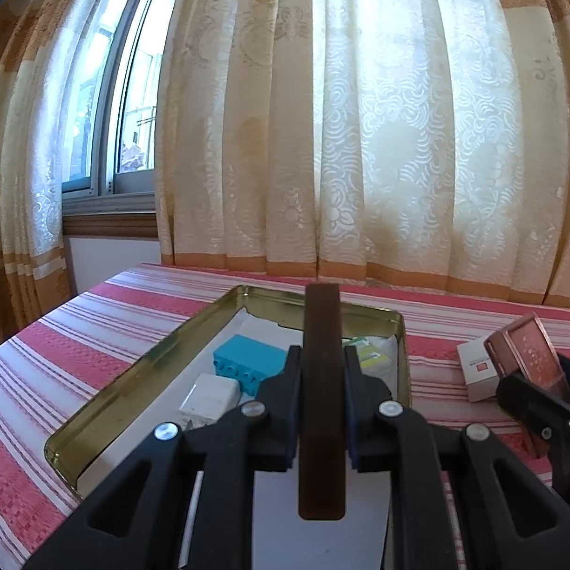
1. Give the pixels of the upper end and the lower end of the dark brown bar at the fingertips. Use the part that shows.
column 324, row 283 and column 321, row 520
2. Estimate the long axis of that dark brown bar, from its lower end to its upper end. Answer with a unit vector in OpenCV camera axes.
(0.09, -0.81, 0.58)
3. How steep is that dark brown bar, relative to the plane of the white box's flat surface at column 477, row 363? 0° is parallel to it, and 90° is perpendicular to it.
36°
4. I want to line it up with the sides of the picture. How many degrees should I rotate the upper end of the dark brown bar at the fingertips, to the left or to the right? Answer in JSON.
{"turn": "left", "degrees": 1}
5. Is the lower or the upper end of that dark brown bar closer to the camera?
Lower
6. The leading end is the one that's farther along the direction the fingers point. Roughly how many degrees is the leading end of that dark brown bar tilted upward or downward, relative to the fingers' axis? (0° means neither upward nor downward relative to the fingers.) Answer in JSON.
{"direction": "up", "degrees": 38}
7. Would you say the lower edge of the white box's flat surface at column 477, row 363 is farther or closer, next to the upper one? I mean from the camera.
Closer
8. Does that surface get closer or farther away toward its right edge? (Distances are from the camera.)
Closer
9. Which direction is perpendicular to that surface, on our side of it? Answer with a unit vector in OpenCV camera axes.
(-0.44, -0.89, -0.16)
